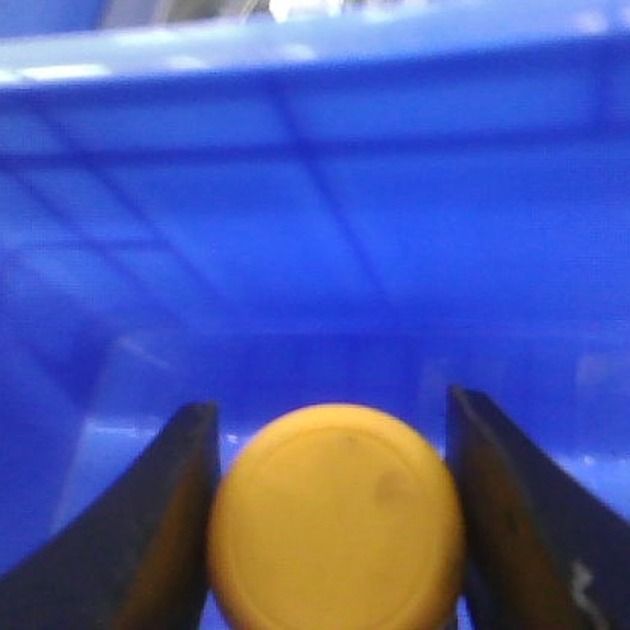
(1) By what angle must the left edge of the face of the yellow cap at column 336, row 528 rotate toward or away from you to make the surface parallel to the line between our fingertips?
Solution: turn it toward me by 2 deg
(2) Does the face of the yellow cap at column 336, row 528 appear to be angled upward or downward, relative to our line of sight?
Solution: up
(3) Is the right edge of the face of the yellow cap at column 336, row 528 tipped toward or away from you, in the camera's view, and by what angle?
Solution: toward by 3 deg
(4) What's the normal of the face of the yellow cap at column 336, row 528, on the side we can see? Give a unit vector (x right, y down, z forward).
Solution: x=-0.07, y=-0.47, z=-0.88
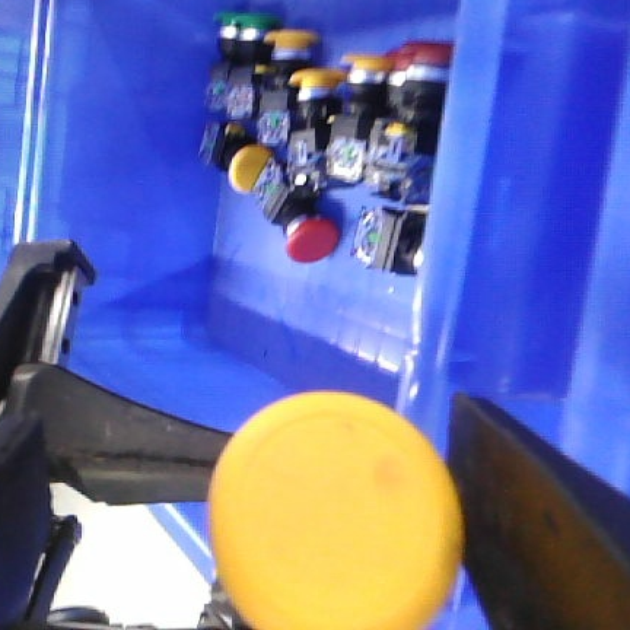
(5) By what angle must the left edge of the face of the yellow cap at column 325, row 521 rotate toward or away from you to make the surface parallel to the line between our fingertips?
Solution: turn it toward me by 3 deg
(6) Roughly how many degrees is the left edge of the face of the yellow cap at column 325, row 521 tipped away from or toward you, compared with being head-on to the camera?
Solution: toward by 3 deg
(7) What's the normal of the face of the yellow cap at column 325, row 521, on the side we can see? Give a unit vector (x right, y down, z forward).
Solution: x=0.03, y=-0.39, z=-0.92
